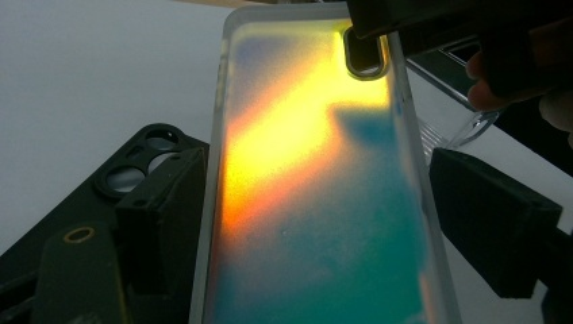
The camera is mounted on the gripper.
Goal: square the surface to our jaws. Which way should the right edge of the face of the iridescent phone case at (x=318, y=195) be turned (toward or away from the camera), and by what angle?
Turn it away from the camera by 5°.
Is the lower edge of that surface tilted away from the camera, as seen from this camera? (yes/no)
No.
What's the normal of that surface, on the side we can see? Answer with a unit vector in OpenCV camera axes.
(-0.08, -0.34, -0.94)
